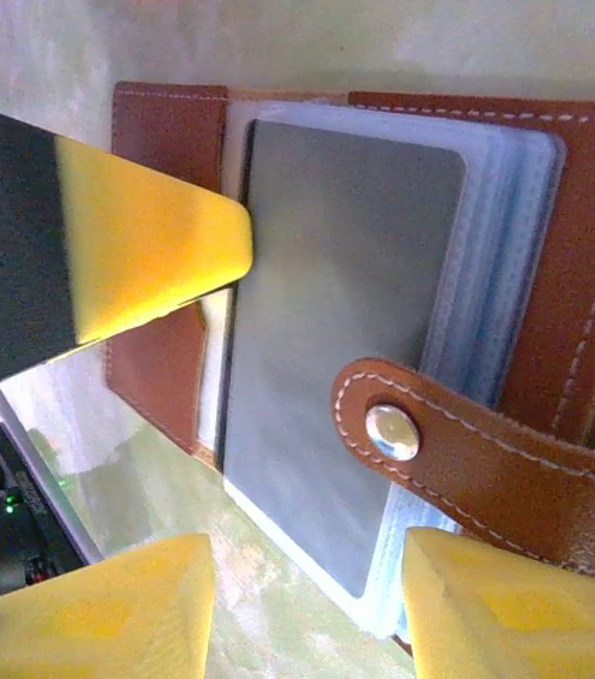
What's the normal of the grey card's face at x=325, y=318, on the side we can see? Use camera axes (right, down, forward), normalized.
[-0.78, 0.12, -0.61]
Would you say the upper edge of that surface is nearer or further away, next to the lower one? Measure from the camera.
Nearer
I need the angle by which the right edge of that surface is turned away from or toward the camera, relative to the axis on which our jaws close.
Toward by 51°
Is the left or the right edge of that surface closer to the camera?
Right
